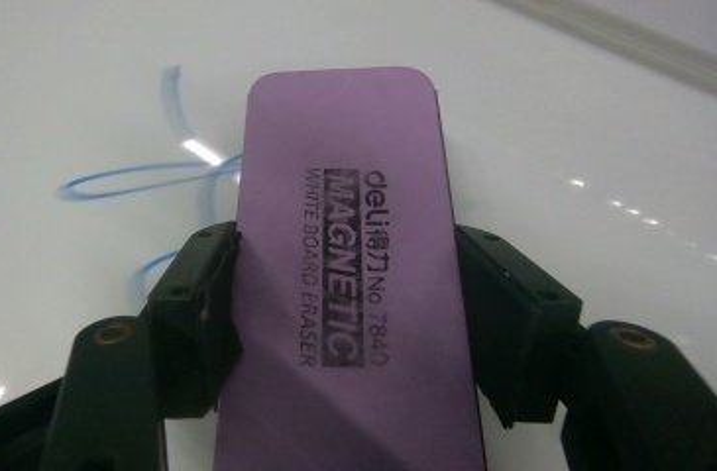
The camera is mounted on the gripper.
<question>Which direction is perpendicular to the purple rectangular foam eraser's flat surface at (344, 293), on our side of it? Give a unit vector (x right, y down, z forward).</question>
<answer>(0.04, -0.33, -0.94)</answer>
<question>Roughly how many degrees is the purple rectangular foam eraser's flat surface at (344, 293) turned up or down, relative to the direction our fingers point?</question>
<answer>37 degrees up</answer>
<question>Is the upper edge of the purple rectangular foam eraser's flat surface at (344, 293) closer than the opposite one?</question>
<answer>No</answer>
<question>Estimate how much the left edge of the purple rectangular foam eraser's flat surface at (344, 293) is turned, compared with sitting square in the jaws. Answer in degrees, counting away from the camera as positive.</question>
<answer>6</answer>
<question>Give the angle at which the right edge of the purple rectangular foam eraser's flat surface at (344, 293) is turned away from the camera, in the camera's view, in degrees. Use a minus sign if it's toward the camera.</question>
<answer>0</answer>
